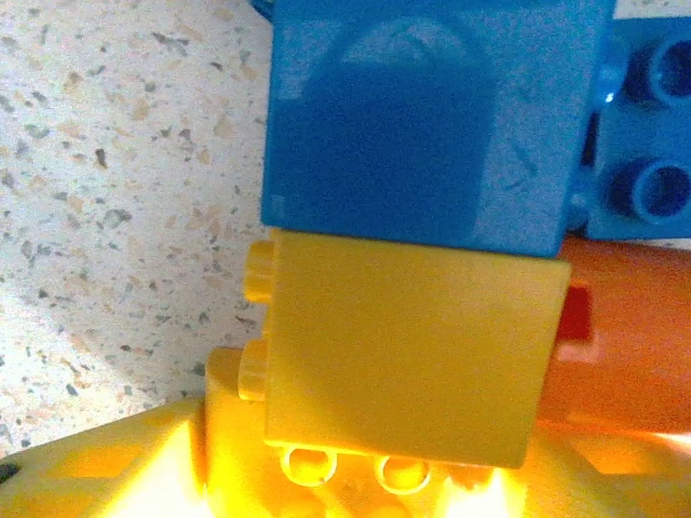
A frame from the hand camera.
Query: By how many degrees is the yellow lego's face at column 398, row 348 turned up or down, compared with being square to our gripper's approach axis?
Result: 13° up.
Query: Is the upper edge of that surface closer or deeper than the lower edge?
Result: Closer.
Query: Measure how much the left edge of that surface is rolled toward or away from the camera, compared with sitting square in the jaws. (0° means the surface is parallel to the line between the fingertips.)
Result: 1° away.
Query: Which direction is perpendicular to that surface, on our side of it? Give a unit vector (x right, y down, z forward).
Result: [-0.03, 0.22, -0.97]
